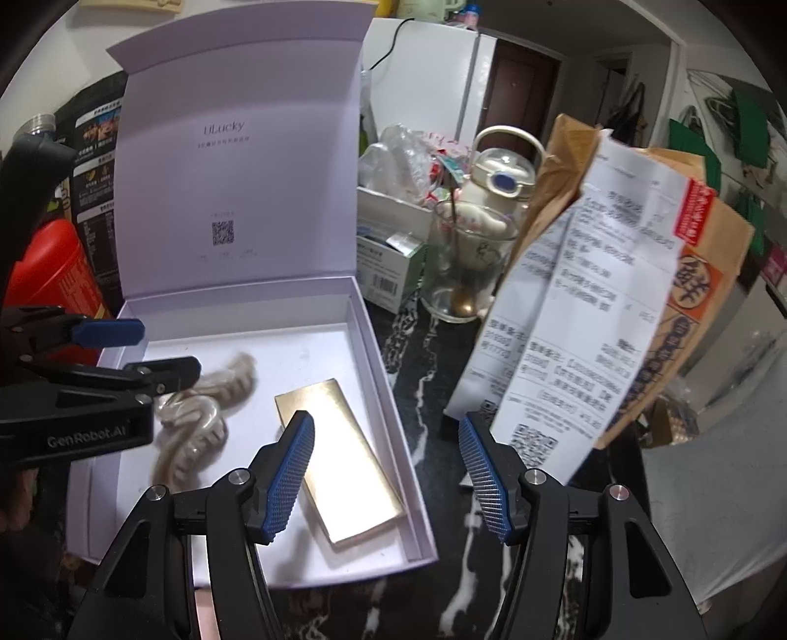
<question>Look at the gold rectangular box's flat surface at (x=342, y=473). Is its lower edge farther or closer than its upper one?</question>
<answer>closer</answer>
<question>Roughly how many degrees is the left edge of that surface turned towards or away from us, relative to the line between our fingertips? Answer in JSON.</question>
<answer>{"direction": "towards", "degrees": 8}</answer>
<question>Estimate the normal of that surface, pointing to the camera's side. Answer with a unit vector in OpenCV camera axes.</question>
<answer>x=0.15, y=-0.71, z=-0.69</answer>
